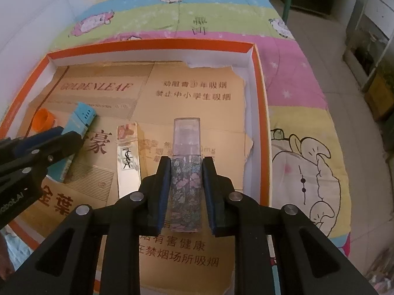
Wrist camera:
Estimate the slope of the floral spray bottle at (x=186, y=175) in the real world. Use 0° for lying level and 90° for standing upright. 4°
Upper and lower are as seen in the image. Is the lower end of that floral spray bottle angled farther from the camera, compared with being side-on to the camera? no
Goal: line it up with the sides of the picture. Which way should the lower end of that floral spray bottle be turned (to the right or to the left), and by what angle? 0°
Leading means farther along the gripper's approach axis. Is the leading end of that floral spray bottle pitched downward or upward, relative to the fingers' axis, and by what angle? upward by 45°
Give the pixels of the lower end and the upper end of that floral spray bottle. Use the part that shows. (x=186, y=232) and (x=186, y=117)
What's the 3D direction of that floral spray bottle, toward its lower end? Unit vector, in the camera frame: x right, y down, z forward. (0.02, 0.94, -0.34)
